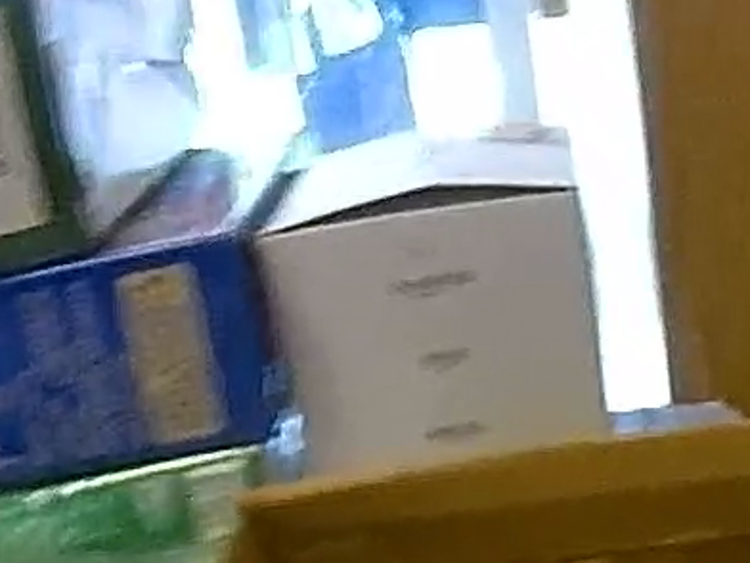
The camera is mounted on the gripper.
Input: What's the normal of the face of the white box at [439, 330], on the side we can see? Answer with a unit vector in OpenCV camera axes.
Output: [-0.07, 0.27, -0.96]
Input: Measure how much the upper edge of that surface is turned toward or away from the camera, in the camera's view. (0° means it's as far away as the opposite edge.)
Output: 17 degrees toward the camera.
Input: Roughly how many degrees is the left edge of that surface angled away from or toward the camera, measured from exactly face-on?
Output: 2 degrees away from the camera.
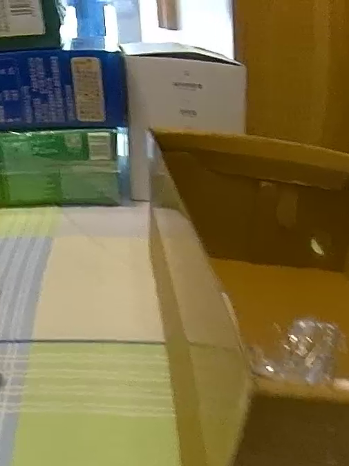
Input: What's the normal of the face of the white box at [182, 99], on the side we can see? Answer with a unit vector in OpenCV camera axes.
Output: [0.14, 0.43, -0.89]
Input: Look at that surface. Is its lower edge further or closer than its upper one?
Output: Further.
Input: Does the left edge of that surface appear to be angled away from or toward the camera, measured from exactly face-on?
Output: Toward the camera.
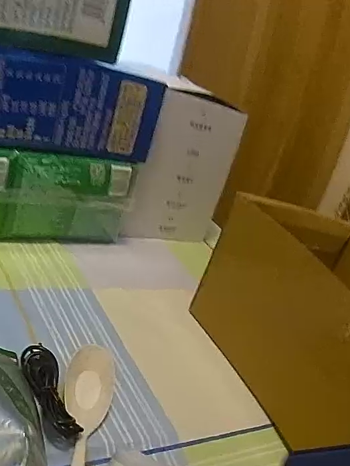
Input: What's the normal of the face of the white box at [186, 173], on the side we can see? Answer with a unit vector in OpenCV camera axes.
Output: [0.56, 0.49, -0.67]
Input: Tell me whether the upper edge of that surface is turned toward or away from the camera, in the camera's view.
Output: Toward the camera.
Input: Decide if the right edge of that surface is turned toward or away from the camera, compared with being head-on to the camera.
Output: Away from the camera.
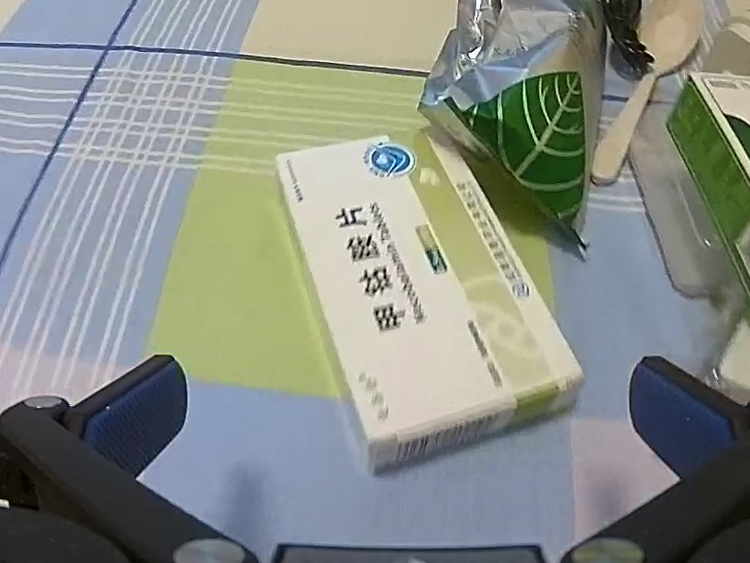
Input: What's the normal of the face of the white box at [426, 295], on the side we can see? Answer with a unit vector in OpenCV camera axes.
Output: [0.05, -0.56, -0.83]
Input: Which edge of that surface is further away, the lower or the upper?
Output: The upper edge.
